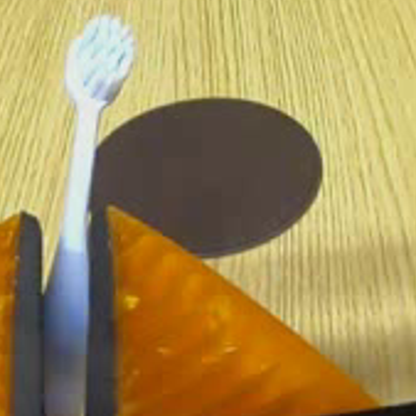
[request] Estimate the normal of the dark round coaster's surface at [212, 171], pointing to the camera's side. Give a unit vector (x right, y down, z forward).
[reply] [-0.09, -0.58, -0.81]
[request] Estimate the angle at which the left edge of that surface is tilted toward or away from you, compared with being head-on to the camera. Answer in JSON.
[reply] {"direction": "away", "degrees": 7}
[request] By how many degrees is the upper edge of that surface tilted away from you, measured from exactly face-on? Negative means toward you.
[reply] 39
